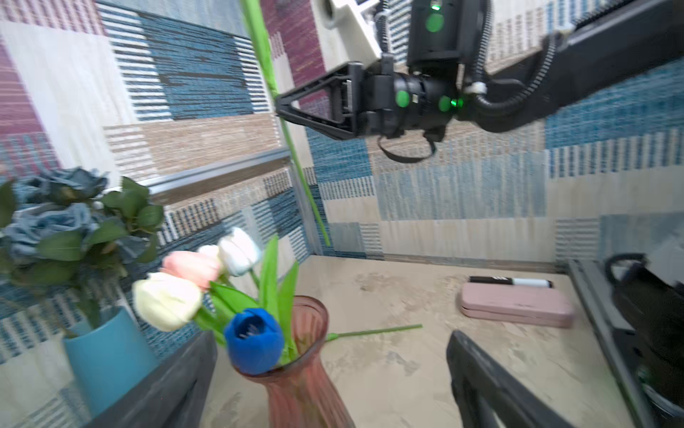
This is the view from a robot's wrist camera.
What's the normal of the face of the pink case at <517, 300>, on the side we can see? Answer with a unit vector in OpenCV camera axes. [-0.23, -0.93, -0.28]
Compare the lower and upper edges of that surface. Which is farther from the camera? upper
